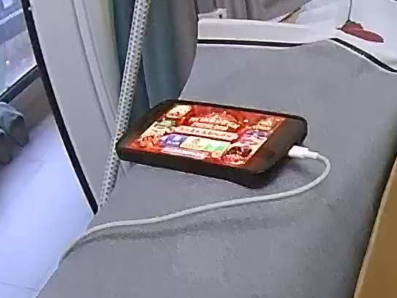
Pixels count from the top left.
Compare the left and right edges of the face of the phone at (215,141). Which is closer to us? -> Right
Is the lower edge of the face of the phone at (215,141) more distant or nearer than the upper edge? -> Nearer
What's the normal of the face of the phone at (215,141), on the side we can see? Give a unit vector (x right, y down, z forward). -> x=-0.23, y=-0.82, z=-0.52
